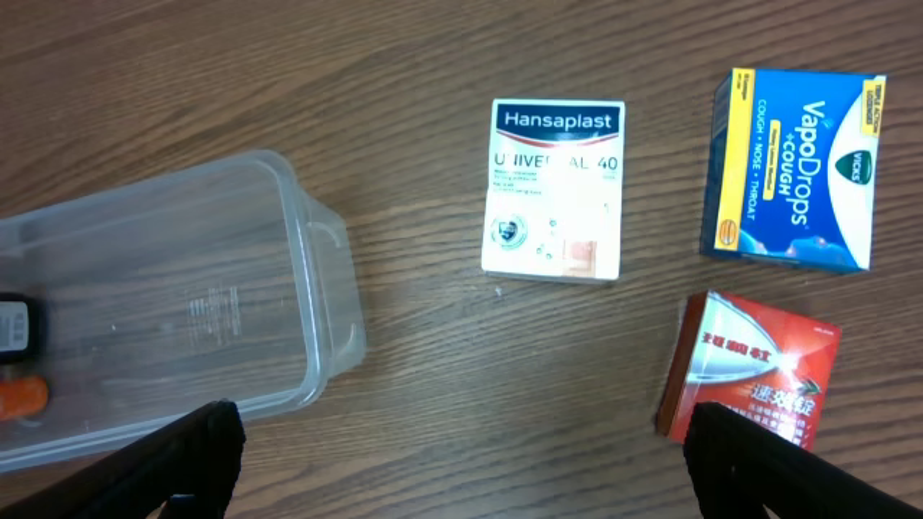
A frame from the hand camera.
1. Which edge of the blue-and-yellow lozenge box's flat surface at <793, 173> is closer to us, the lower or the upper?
the lower edge
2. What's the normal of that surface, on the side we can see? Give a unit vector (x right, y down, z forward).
x=-0.17, y=-0.12, z=-0.98
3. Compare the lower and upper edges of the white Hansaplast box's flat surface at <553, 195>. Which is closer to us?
the lower edge
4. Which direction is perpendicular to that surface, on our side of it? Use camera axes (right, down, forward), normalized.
x=-0.12, y=-0.13, z=-0.99
